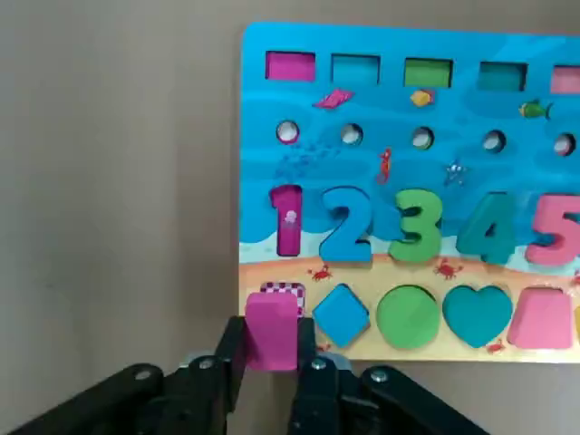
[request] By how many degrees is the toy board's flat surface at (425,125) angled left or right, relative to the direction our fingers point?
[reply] 2° right
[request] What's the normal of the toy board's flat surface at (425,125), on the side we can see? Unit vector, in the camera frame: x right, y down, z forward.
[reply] (0.02, 0.09, -1.00)
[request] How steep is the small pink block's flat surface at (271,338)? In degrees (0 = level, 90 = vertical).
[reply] 2°
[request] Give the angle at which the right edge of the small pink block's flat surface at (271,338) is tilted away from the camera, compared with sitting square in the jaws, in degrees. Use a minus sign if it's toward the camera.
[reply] 4
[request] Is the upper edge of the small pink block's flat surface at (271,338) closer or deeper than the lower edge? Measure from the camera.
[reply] closer
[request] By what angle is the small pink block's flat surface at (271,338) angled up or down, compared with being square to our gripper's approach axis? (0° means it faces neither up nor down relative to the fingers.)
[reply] 1° up
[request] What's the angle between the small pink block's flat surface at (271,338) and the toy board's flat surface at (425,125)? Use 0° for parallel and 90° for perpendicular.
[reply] 1°
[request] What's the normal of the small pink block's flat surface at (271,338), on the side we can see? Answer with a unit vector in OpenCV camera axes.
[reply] (0.04, 0.09, -1.00)
